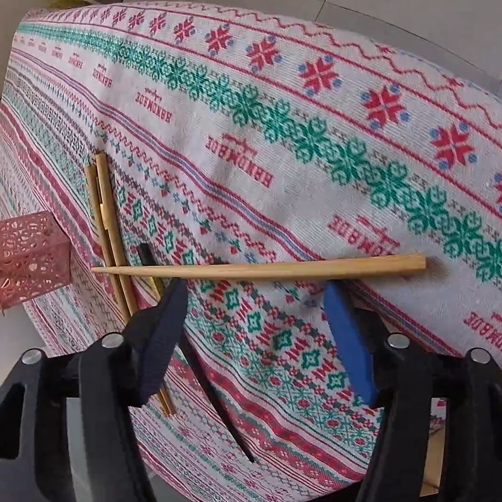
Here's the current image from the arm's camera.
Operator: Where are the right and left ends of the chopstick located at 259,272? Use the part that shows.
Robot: 425,262 and 91,268
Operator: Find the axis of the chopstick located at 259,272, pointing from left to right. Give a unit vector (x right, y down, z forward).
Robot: (0.81, -0.05, -0.58)
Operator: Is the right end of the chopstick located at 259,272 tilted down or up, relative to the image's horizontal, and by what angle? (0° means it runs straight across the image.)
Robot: 1° up
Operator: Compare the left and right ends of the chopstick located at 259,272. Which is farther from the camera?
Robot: the left end
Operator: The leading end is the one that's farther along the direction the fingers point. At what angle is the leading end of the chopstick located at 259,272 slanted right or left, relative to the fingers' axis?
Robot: 58° left
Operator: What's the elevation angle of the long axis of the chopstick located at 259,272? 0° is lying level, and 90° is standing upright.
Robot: 0°
